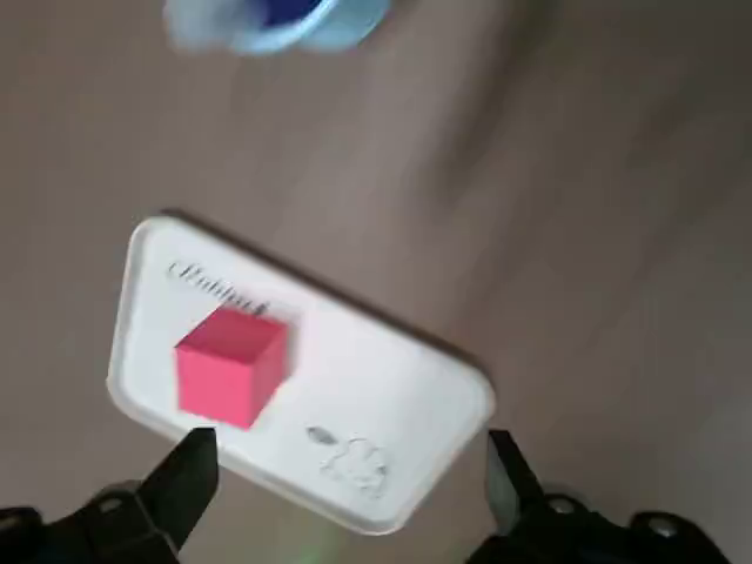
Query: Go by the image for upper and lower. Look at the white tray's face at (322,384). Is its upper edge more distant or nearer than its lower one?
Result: Nearer.
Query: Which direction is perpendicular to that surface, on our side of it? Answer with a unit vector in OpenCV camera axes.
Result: [-0.19, 0.39, -0.90]
